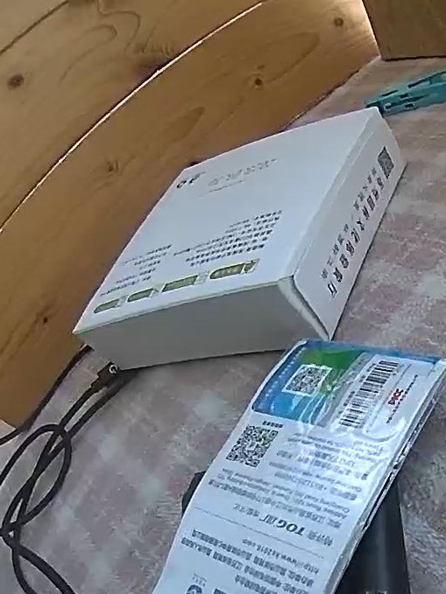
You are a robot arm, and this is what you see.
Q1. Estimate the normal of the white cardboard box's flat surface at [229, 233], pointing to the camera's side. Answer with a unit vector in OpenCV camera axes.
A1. [-0.58, -0.64, -0.51]

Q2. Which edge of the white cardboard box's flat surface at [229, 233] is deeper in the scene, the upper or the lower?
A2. Upper.

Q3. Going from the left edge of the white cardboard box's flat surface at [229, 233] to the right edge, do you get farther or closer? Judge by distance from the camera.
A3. Closer.

